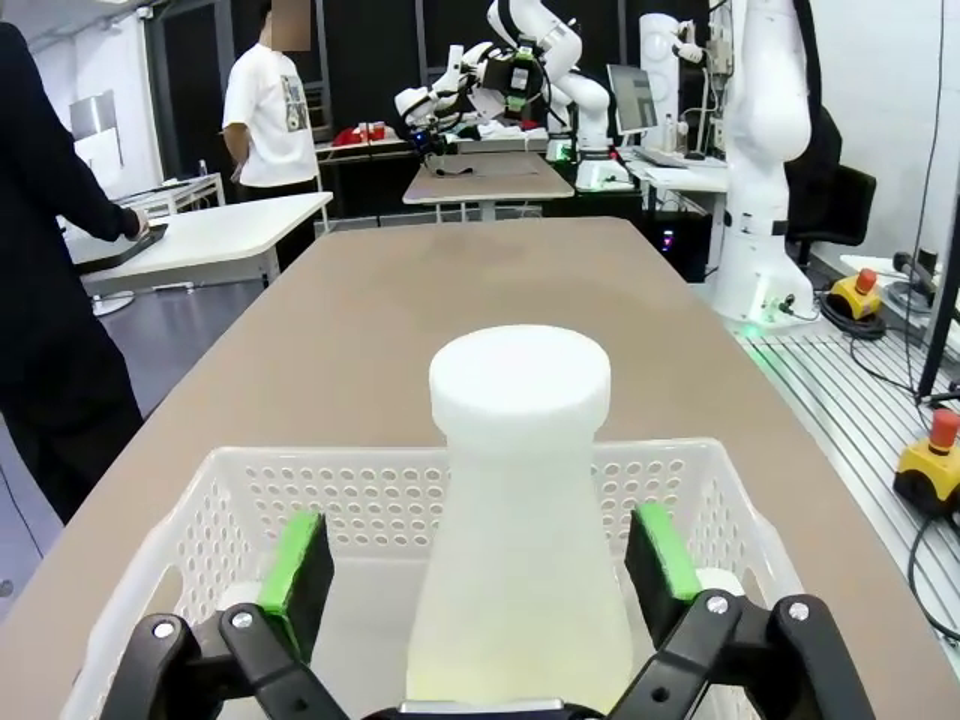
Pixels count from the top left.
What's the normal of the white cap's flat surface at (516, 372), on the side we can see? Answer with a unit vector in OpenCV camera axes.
x=-0.05, y=-0.86, z=-0.51
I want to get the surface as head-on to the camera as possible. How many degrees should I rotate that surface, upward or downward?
turn it 58° downward
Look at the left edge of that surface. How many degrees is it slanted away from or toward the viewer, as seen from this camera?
1° away from the viewer
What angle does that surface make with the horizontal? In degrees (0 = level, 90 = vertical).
3°
